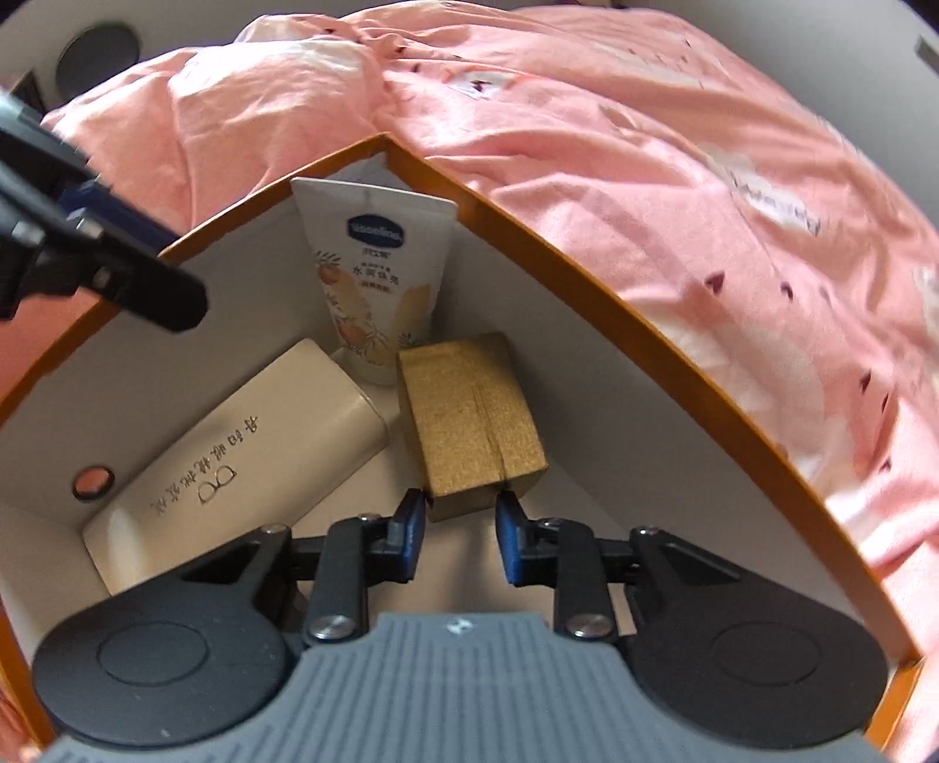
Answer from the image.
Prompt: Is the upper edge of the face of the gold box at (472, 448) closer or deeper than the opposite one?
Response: deeper

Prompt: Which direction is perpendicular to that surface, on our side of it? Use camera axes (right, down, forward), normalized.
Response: (0.08, -0.48, -0.88)

